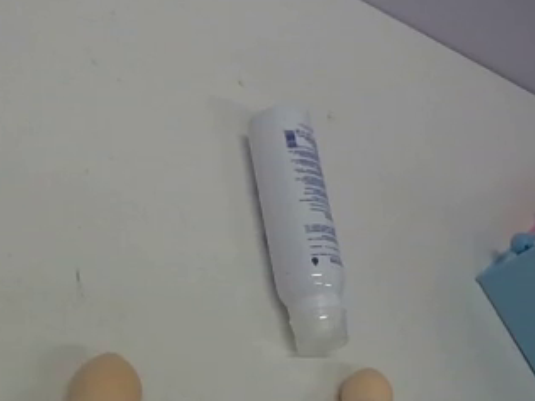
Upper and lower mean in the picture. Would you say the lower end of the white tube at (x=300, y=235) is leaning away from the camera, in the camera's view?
no
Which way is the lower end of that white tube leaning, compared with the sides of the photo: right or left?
right
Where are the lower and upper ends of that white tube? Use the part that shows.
(x=324, y=355) and (x=274, y=107)
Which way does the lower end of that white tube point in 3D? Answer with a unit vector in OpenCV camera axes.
[0.17, 0.89, -0.42]
